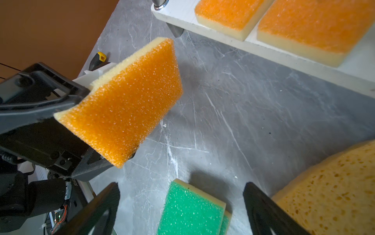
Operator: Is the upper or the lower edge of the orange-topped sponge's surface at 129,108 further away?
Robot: lower
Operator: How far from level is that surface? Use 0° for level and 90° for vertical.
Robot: 85 degrees
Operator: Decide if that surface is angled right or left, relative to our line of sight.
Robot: right
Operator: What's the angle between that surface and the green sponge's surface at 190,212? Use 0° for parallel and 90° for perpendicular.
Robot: 84 degrees
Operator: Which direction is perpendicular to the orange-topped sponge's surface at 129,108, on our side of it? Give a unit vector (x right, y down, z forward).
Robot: x=0.79, y=0.30, z=-0.53
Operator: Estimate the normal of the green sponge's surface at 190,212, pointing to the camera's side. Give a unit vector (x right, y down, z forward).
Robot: x=-0.38, y=-0.24, z=-0.89
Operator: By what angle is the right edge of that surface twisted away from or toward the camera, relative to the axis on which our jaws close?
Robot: toward by 24 degrees
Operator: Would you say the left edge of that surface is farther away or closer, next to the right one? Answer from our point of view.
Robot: farther away
